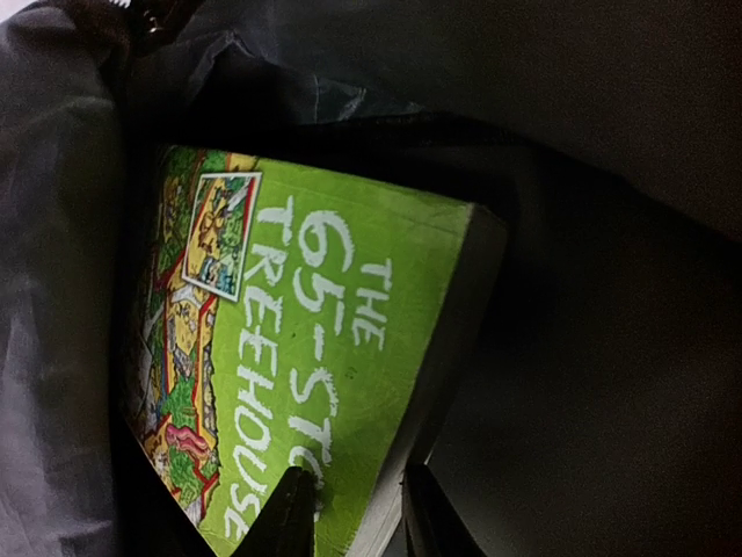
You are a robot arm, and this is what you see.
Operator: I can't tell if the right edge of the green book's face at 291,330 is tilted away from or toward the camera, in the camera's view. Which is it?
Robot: toward the camera
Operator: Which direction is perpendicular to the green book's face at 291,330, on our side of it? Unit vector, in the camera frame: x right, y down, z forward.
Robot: (-0.58, -0.08, -0.81)
